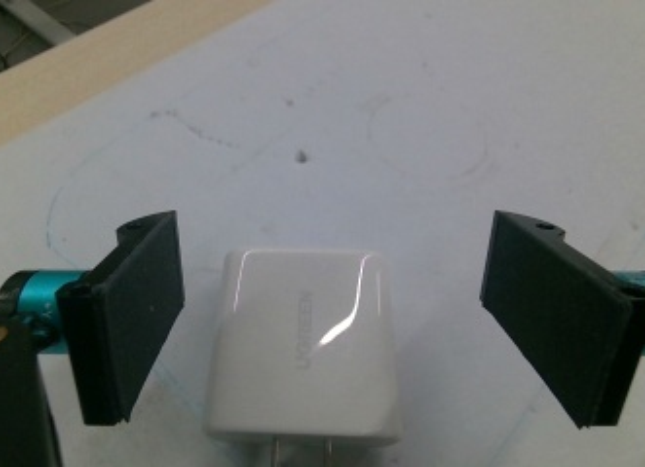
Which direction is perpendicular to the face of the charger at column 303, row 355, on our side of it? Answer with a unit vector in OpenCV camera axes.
[0.05, -0.52, -0.85]

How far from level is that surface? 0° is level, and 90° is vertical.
0°.

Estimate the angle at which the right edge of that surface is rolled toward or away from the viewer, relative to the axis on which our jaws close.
0°.

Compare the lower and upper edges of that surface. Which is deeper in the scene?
The upper edge.

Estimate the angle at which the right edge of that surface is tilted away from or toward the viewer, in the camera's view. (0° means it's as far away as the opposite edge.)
Away from the viewer by 1°.

